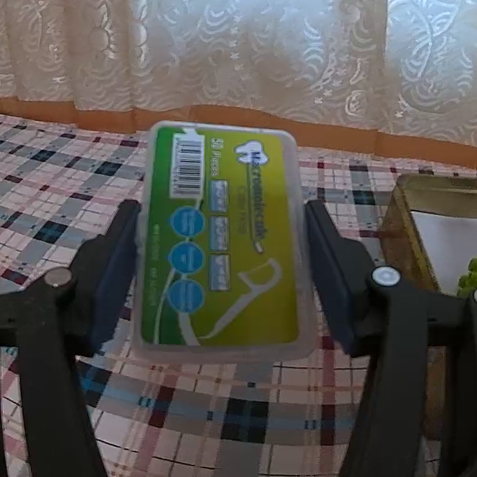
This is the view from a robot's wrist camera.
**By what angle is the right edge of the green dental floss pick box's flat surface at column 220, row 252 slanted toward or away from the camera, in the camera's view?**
8° away.

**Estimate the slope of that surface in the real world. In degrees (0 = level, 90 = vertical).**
31°.

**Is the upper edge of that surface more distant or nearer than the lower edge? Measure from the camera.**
More distant.

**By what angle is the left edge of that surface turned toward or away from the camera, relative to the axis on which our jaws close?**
7° toward.

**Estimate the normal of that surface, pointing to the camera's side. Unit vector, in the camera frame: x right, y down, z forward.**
x=0.17, y=-0.29, z=-0.94

